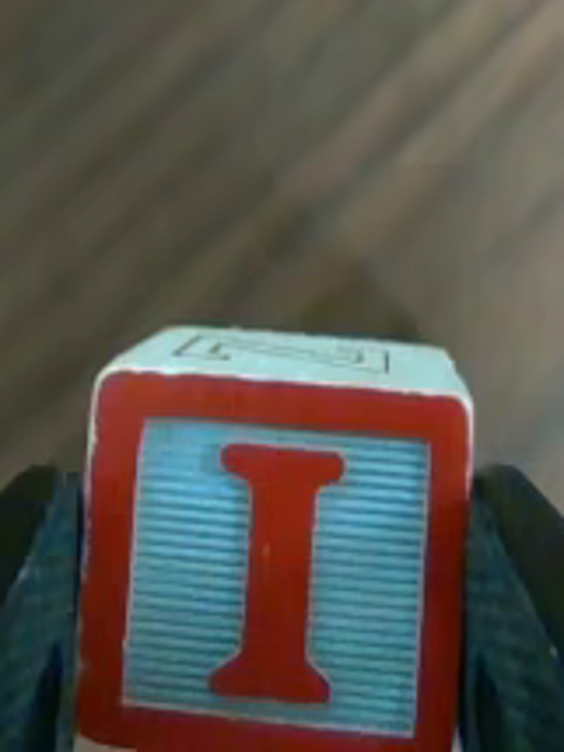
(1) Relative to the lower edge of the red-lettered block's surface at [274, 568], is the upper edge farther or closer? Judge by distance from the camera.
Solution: Closer.
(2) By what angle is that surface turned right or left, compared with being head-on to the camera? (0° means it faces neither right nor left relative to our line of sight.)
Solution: Left by 3 degrees.
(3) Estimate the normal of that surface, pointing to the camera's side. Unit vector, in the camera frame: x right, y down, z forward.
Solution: x=-0.04, y=0.08, z=-1.00
